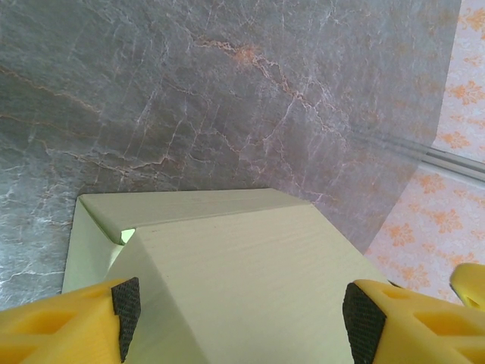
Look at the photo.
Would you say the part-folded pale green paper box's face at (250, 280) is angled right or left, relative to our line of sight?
Right
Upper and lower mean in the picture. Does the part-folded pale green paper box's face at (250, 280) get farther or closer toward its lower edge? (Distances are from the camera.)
Closer
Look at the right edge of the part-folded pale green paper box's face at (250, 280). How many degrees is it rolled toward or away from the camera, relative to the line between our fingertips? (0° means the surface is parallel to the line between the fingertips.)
30 degrees away from the camera
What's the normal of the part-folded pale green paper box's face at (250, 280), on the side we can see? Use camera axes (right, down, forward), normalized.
[0.48, -0.78, -0.41]
